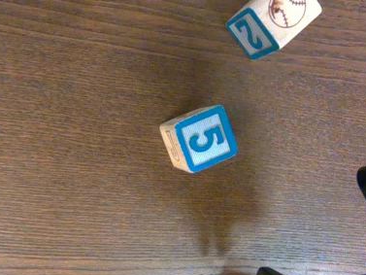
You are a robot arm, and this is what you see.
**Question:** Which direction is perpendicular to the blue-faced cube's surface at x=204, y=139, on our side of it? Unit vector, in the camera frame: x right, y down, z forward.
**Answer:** (0.32, 0.02, -0.95)

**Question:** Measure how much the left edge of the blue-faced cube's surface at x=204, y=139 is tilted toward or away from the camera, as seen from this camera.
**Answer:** 22 deg toward.

